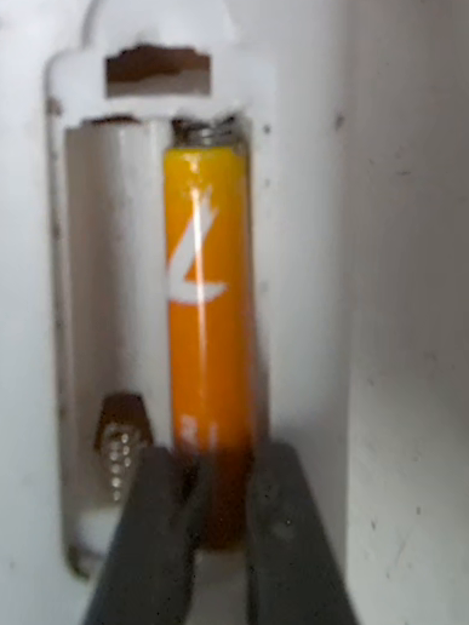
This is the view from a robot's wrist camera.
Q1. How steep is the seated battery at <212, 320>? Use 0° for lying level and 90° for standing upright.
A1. 19 degrees

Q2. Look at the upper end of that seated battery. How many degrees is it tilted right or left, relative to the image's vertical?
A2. 4 degrees left

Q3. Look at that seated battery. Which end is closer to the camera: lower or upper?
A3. upper

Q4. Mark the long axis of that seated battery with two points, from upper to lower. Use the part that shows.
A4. <199, 121> and <228, 550>

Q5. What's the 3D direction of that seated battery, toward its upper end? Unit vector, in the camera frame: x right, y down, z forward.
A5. [-0.07, -0.93, -0.37]

